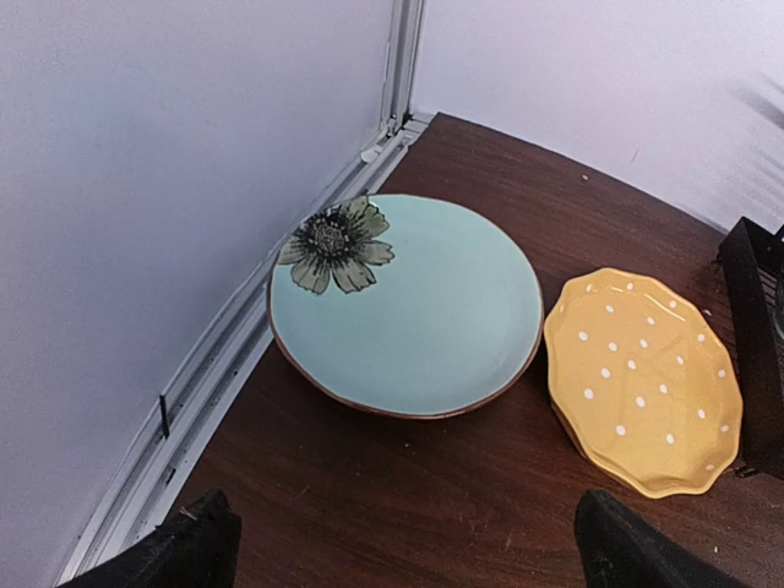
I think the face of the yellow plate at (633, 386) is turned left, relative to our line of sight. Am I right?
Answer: no
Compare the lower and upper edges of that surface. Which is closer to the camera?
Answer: the lower edge
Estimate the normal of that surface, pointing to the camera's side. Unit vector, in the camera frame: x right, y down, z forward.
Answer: [0.10, -0.60, -0.80]
